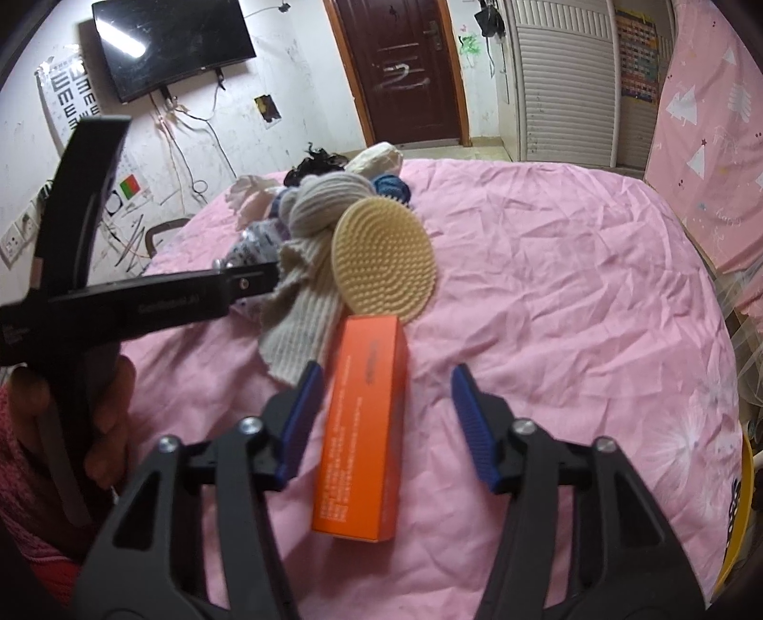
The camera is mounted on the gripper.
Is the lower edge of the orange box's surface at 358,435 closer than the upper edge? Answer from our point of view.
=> yes
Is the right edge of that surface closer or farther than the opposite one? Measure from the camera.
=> closer
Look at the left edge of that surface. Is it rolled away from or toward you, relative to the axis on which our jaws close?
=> away
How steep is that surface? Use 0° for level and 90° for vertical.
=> 1 degree
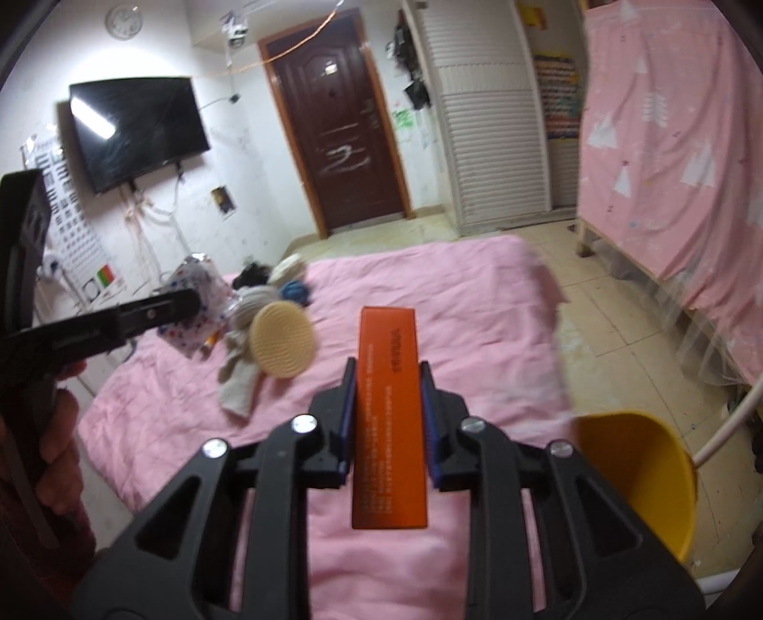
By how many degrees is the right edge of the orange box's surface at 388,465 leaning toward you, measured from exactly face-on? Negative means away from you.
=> -3
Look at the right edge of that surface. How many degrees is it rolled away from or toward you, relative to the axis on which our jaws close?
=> away by 2 degrees
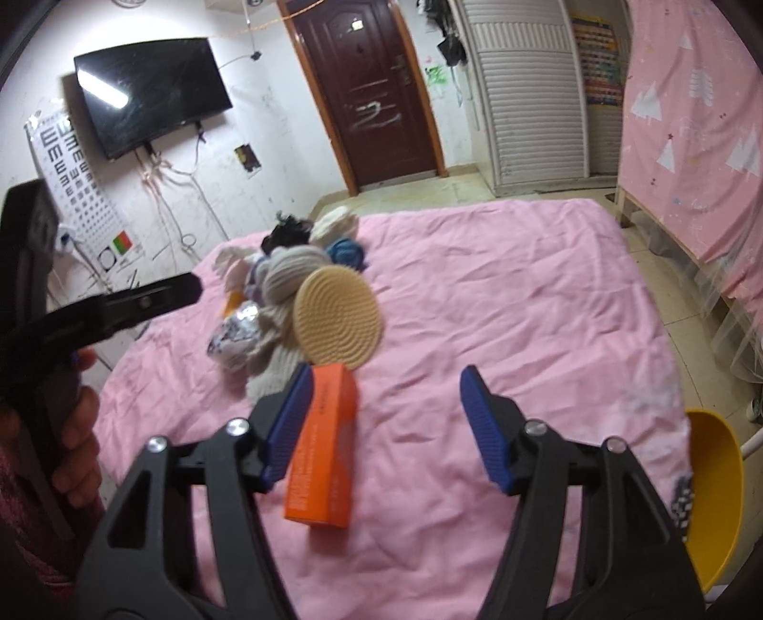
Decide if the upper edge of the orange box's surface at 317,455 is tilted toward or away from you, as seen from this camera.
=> away
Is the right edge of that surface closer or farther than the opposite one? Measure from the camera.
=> closer
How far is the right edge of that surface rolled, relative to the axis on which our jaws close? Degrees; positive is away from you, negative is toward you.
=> -15
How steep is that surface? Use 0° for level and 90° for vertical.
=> 2 degrees
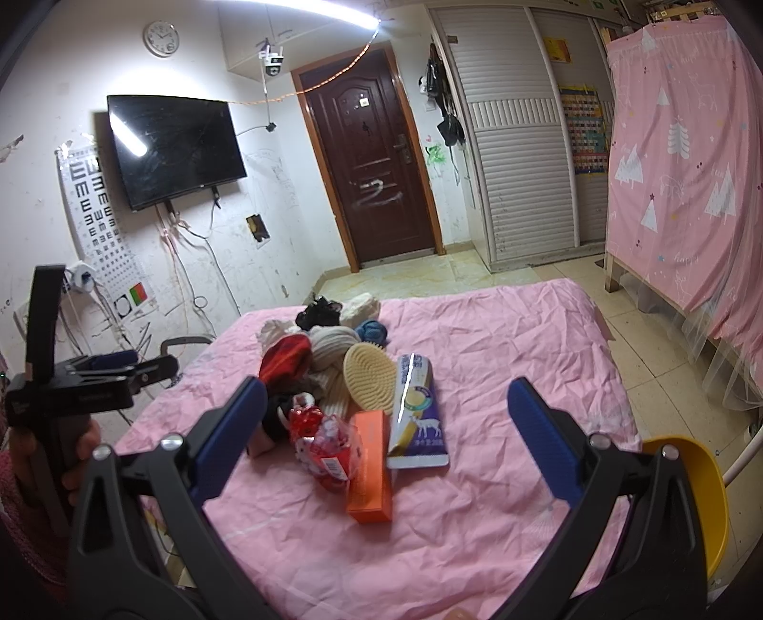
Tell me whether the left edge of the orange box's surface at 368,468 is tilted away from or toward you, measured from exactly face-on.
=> away
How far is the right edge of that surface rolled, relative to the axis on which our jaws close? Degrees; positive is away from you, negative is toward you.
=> -14
